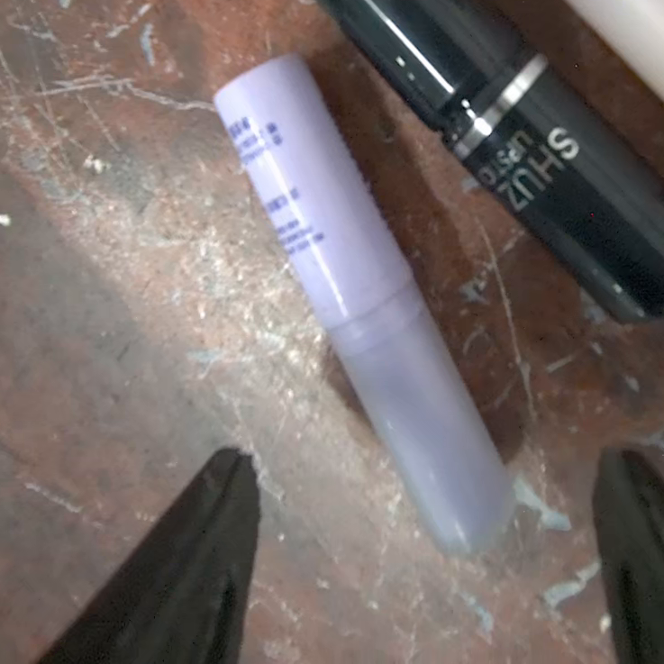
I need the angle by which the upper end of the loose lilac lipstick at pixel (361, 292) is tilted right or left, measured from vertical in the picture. Left by 27°
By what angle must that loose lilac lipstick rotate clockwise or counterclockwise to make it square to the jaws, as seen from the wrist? Turn it clockwise by 30°
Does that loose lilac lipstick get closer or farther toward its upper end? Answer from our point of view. Closer
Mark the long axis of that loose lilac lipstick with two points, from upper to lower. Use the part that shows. (249, 70) and (489, 545)
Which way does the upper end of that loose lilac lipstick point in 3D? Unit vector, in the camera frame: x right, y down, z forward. x=-0.49, y=-0.84, z=-0.24
